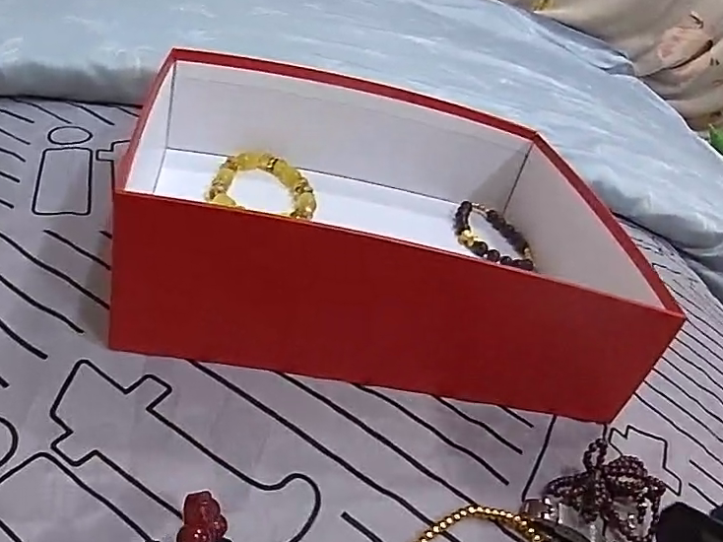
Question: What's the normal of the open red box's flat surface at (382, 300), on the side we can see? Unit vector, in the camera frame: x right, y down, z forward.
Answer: (0.13, 0.60, -0.79)

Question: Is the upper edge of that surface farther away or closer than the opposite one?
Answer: closer

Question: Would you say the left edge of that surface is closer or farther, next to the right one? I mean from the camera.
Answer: closer

